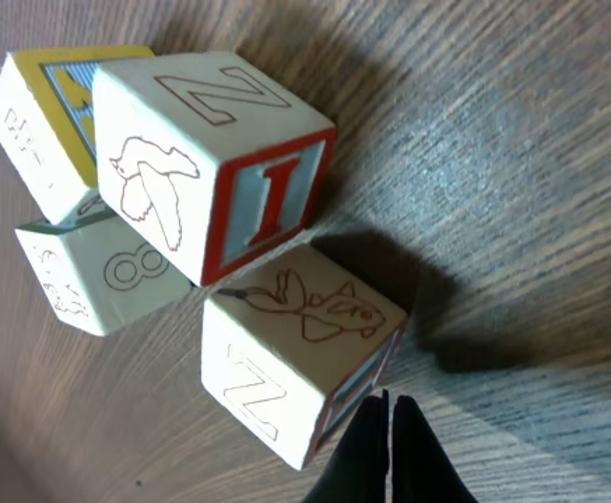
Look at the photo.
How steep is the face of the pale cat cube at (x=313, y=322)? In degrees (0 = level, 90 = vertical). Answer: 90 deg
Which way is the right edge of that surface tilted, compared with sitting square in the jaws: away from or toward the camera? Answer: away
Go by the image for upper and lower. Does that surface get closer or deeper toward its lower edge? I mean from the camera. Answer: closer
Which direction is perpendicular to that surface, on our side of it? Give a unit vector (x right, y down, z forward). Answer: x=0.18, y=-0.74, z=-0.65
